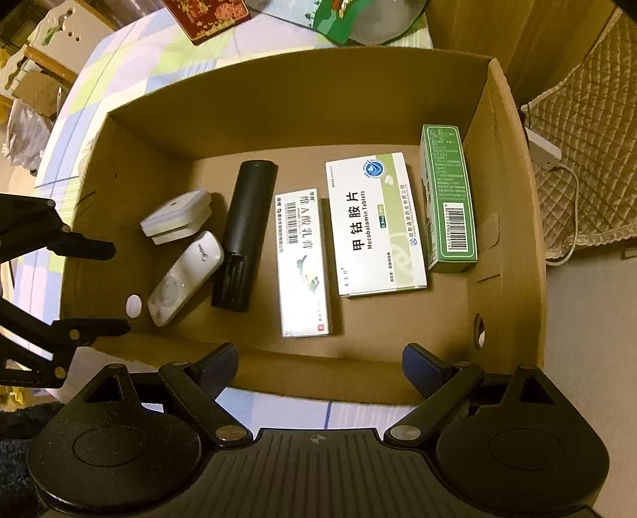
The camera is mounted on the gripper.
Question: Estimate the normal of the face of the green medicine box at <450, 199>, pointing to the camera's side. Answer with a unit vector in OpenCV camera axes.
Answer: (-0.22, -0.18, -0.96)

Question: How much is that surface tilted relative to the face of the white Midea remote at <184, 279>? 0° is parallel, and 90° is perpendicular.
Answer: 4°

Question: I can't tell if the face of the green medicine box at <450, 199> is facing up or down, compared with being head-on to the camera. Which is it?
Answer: up

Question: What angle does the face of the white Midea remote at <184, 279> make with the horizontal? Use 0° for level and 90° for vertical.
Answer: 6°

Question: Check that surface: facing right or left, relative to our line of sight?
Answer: left

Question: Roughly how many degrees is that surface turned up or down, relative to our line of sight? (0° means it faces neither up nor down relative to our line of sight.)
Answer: up by 7°

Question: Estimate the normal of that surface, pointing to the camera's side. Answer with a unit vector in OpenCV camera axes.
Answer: (-0.29, -0.15, -0.95)

